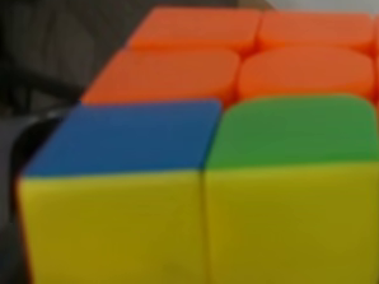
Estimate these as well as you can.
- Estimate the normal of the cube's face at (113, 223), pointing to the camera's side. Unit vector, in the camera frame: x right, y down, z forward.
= x=-0.14, y=0.45, z=-0.88
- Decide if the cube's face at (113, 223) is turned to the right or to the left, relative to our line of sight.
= Left
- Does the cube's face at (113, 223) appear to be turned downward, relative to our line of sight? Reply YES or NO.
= YES
